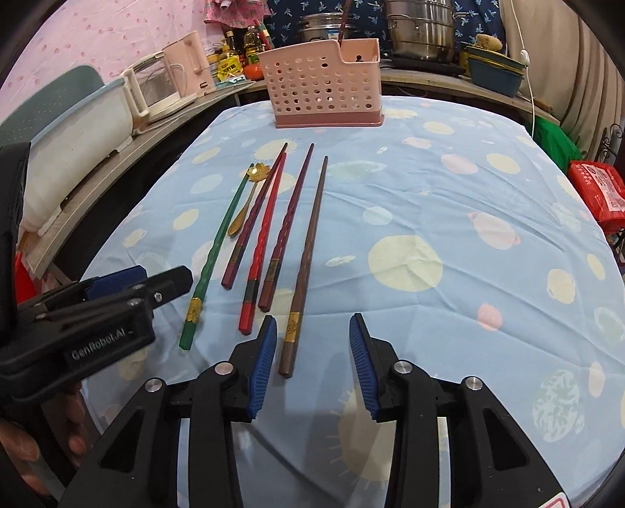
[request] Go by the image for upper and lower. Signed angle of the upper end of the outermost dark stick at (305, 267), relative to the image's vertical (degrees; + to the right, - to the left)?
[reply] 11
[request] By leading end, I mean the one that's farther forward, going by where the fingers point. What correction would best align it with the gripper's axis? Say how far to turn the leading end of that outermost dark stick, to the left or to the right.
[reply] Turn it left by 9 deg
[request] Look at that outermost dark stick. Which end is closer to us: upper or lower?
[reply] Lower
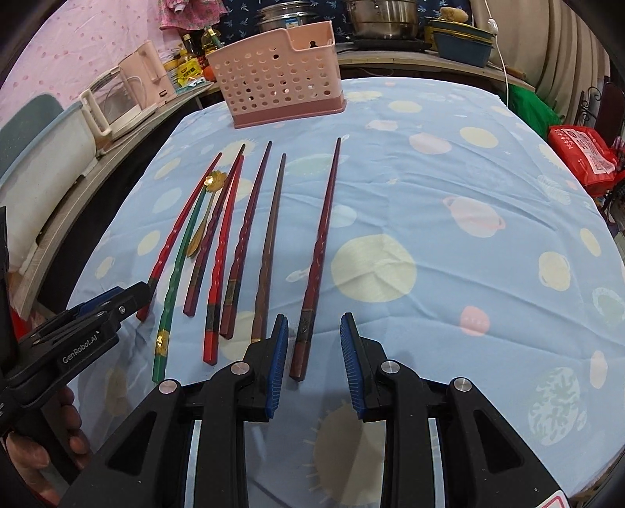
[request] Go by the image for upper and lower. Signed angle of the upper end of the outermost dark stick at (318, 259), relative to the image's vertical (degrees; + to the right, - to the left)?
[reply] 10
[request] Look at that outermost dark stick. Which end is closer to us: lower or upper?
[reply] Lower
